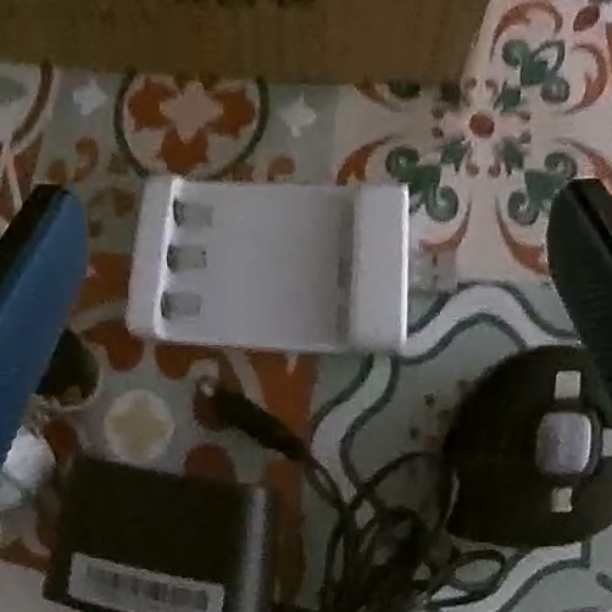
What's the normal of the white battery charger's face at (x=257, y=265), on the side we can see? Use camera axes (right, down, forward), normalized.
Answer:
(-0.03, -0.14, -0.99)
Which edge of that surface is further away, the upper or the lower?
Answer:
upper
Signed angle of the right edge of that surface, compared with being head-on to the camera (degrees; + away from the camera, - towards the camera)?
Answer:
-5
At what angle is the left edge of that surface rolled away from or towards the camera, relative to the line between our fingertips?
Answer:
away by 1°
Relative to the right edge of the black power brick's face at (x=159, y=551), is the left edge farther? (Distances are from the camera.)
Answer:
yep
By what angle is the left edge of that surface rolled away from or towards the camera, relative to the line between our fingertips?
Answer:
away by 7°
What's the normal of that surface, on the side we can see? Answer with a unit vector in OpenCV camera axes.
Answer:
(-0.13, -0.31, -0.94)
